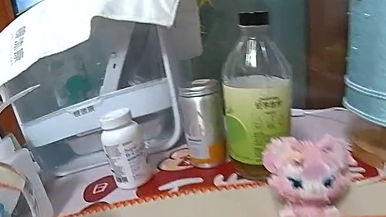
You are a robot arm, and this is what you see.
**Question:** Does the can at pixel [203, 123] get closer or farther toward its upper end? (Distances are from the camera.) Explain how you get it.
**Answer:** Ends: upper [199, 79]; lower [209, 167]
Axis, lower to upper (right, down, forward): [-0.13, -0.96, -0.25]
Result: Closer.

